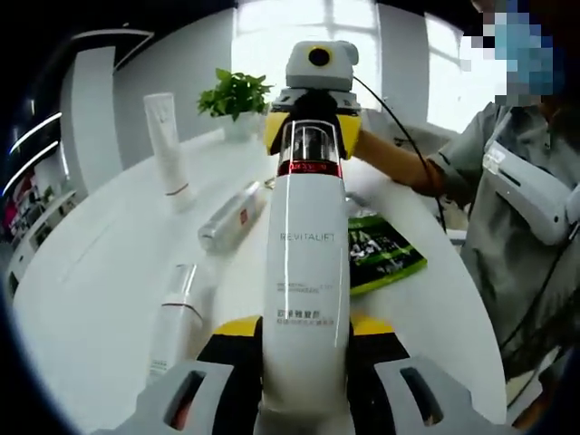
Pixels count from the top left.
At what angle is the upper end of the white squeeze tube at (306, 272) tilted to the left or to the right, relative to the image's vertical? 1° right.
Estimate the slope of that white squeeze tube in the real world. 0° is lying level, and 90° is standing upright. 34°.
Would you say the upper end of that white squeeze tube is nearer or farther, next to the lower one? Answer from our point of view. Farther.
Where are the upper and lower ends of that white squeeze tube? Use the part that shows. (308, 120) and (300, 419)
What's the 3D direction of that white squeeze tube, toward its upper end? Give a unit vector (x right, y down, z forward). x=0.05, y=-0.92, z=0.39
